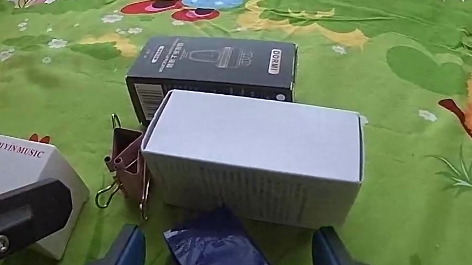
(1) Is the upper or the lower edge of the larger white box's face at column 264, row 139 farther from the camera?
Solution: Upper.
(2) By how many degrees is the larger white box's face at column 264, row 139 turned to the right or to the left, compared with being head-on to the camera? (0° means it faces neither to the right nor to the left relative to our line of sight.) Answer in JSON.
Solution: {"direction": "none", "degrees": 0}
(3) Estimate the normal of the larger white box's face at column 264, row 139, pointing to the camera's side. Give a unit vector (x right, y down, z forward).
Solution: [-0.07, -0.64, -0.77]
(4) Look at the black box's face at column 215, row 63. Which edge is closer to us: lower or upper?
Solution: Lower.
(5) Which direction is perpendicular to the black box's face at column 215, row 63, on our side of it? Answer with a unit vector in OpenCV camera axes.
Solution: [-0.05, -0.63, -0.77]
